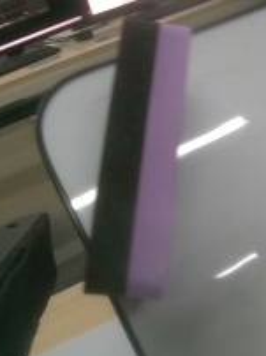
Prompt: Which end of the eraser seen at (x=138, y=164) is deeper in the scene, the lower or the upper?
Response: Upper.

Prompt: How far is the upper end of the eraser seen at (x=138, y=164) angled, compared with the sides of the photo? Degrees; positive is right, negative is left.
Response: 7

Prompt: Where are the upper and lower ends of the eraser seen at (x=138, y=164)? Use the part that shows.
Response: (x=156, y=21) and (x=122, y=296)

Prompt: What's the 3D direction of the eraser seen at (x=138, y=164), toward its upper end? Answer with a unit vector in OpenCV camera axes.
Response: [0.13, -0.97, 0.23]

